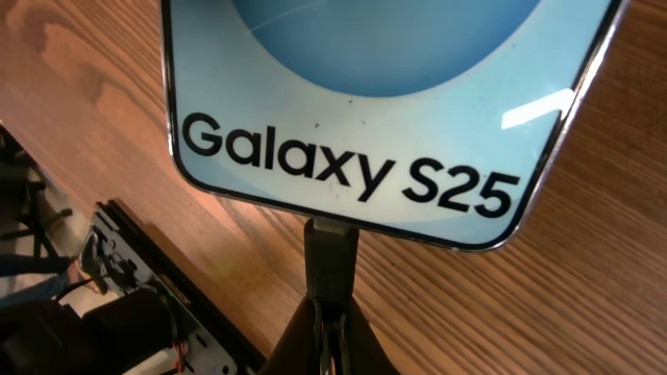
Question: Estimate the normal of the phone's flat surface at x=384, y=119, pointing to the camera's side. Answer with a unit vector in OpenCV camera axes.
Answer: [-0.19, 0.41, -0.89]

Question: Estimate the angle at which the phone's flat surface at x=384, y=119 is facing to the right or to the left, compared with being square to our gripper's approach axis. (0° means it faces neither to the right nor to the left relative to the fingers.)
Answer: 11 degrees left

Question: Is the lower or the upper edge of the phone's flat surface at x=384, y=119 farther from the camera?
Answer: lower

